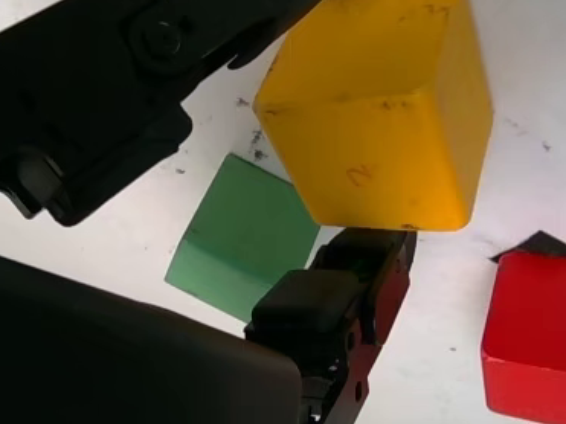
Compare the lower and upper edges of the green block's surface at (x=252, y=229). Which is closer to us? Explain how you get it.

Normal (right, down, forward): x=0.30, y=-0.48, z=-0.83
Result: Lower.

